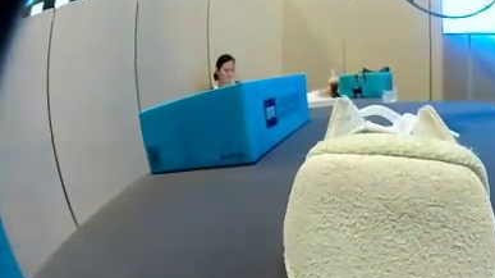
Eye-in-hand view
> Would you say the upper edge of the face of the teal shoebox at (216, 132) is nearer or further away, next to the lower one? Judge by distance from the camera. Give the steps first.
Normal (right, down, forward): [-0.46, 0.29, -0.84]
Result: Nearer
